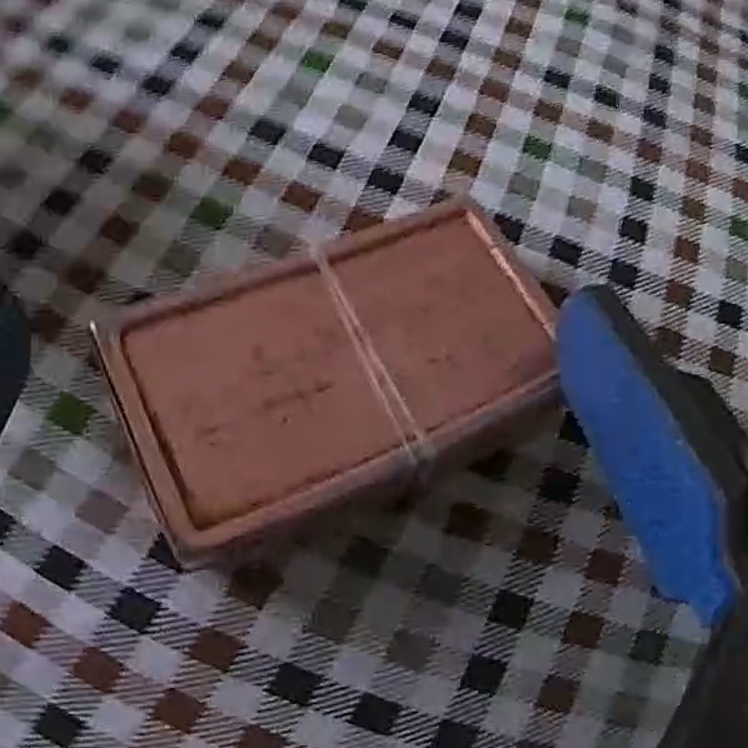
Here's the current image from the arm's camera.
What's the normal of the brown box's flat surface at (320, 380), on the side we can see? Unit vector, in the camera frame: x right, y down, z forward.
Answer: [0.14, -0.42, -0.90]
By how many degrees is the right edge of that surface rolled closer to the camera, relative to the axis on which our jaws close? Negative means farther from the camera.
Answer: -3
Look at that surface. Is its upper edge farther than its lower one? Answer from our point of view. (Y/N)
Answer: Y
